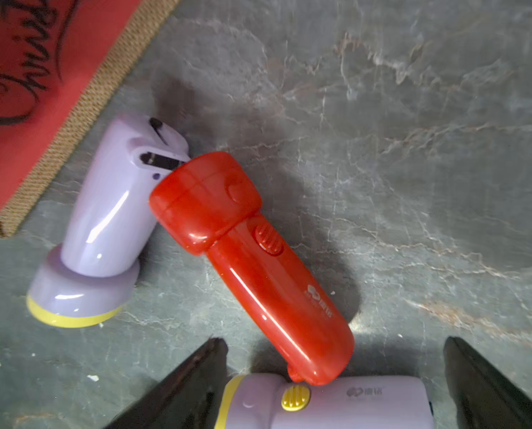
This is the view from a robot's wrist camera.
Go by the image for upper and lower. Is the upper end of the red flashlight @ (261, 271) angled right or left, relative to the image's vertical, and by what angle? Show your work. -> Ends: upper (180, 166); lower (340, 373)
Result: 38° left
